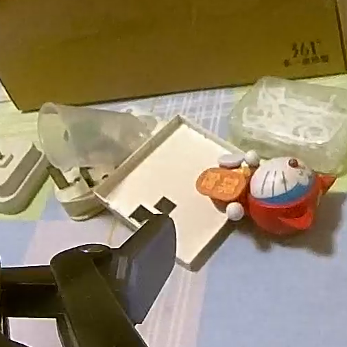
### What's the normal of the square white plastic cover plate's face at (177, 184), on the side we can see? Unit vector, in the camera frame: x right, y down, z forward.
x=-0.15, y=-0.58, z=-0.80

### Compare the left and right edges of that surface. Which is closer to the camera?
Right.

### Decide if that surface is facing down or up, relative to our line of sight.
Up.

